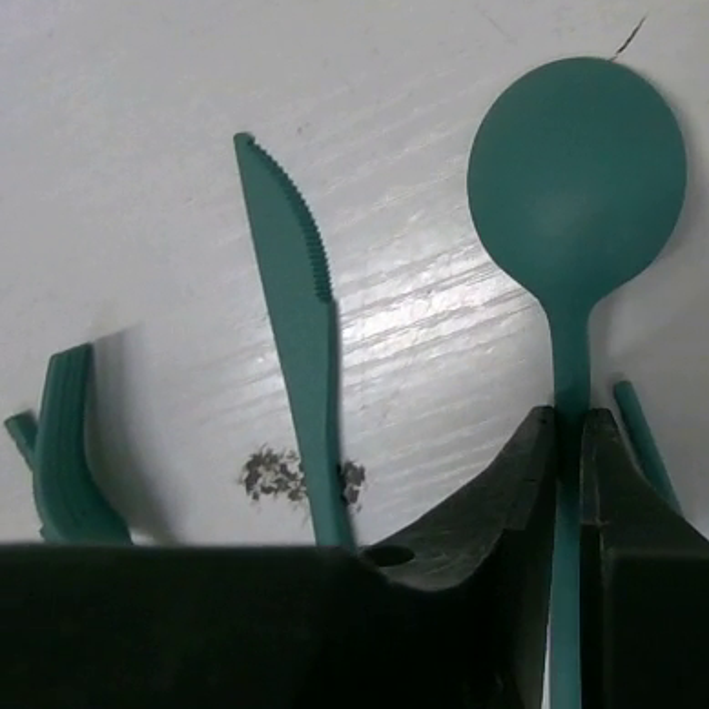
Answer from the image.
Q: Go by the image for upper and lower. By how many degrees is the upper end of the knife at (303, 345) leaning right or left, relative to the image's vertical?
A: 9 deg left
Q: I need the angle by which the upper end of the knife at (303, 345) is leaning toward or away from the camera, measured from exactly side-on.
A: 10 deg toward the camera
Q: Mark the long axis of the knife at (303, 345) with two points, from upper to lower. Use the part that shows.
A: (269, 132) and (338, 553)
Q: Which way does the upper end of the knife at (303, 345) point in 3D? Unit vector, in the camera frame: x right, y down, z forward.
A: x=-0.14, y=-0.97, z=-0.18
